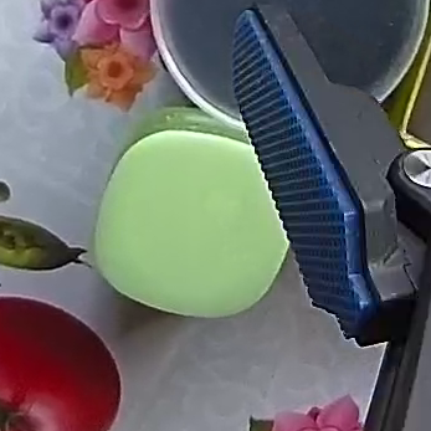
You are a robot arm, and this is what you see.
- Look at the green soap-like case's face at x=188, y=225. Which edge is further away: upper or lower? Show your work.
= Normal (right, down, forward): (-0.04, 0.20, -0.98)
Result: Lower
